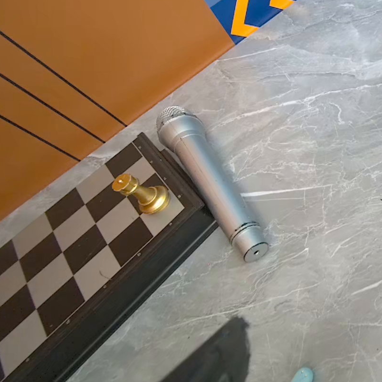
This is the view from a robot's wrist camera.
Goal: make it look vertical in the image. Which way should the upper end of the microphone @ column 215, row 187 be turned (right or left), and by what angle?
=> turn it right by 31 deg
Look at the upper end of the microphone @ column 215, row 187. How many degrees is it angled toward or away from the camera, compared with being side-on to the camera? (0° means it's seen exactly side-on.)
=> away from the camera by 44 deg
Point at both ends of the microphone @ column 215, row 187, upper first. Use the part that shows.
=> column 167, row 107 and column 259, row 259
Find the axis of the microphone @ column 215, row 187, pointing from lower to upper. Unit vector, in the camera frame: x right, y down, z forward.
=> (-0.34, -0.65, 0.68)
